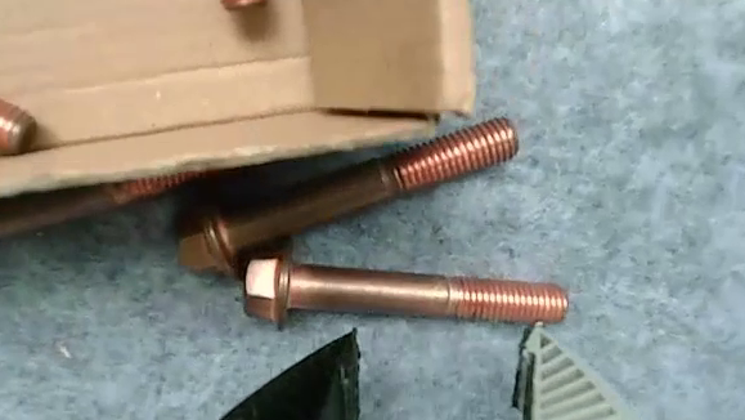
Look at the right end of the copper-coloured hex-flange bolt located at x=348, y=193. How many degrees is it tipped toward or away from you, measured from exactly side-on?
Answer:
0°
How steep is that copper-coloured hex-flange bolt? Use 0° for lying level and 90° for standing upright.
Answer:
5°
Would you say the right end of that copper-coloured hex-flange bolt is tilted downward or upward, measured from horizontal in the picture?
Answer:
up
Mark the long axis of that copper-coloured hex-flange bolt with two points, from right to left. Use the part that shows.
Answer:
x=516, y=132 and x=178, y=255
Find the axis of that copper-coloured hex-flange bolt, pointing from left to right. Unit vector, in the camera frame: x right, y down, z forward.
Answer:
[0.94, -0.34, 0.04]
